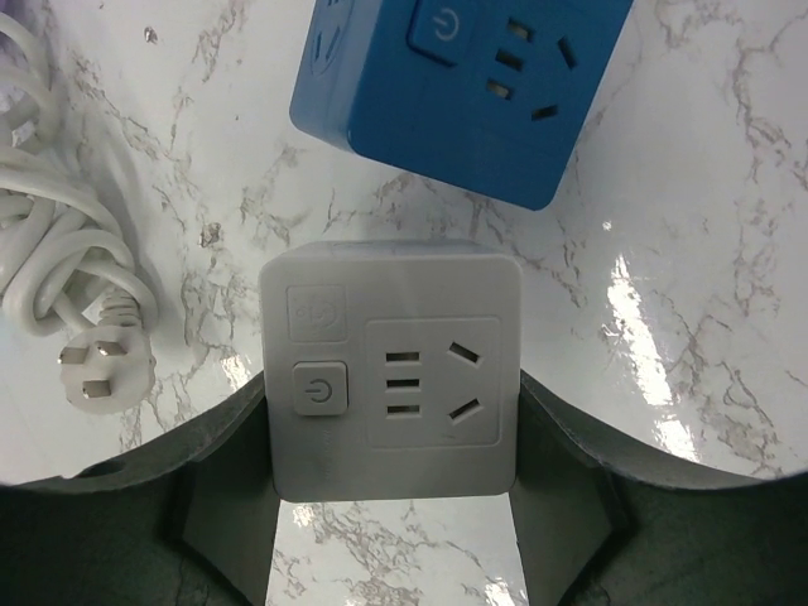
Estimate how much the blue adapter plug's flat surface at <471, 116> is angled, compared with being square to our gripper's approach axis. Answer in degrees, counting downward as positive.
-23
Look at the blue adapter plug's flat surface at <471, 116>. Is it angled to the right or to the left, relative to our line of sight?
right
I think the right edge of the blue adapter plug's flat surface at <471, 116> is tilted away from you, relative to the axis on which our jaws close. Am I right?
yep
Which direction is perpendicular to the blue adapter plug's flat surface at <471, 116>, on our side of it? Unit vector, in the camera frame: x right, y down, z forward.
[0.39, 0.41, -0.83]
